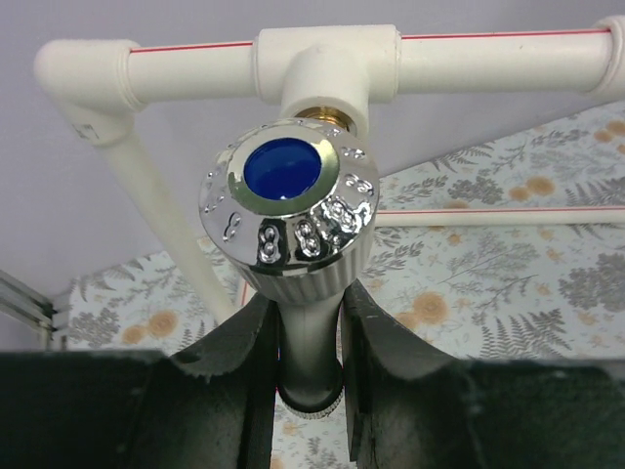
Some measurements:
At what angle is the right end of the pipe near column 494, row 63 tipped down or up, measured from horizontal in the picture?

up by 2°

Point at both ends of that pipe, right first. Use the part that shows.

column 610, row 58 and column 399, row 66

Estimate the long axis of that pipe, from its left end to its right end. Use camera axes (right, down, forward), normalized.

[0.99, 0.00, -0.11]

